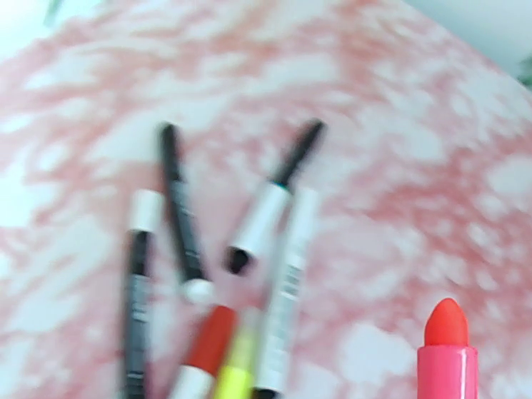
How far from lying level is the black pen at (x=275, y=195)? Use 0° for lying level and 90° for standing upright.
0 degrees
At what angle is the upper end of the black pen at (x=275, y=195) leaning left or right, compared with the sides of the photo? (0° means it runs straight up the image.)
29 degrees right
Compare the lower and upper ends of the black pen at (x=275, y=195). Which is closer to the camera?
the lower end
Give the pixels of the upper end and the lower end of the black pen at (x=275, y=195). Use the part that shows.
(x=319, y=120) and (x=235, y=274)
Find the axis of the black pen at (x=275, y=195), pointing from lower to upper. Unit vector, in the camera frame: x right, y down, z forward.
(0.36, -0.67, 0.65)
